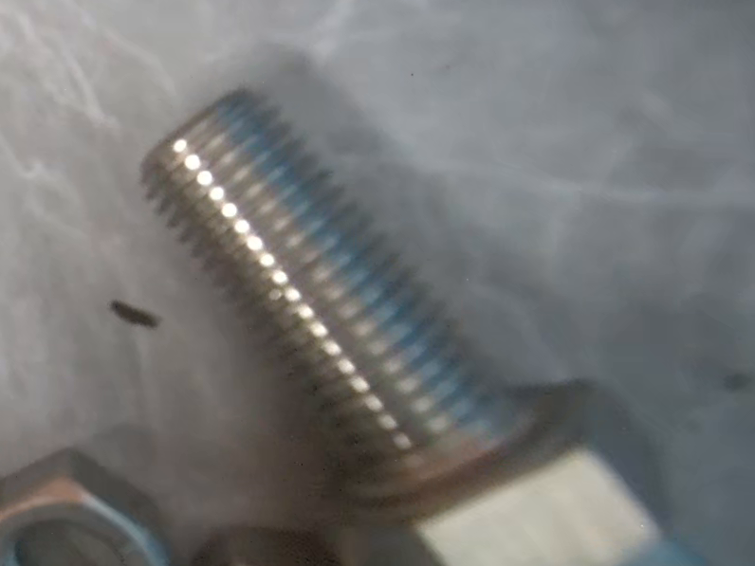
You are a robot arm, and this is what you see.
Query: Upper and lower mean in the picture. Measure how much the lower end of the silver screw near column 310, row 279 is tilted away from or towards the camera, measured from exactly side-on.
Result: 3° away
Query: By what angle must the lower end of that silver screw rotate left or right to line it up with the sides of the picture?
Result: turn it 39° left
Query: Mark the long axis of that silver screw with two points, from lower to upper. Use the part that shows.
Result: column 463, row 466 and column 184, row 123
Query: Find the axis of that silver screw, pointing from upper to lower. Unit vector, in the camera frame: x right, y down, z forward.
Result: x=0.58, y=0.81, z=0.10
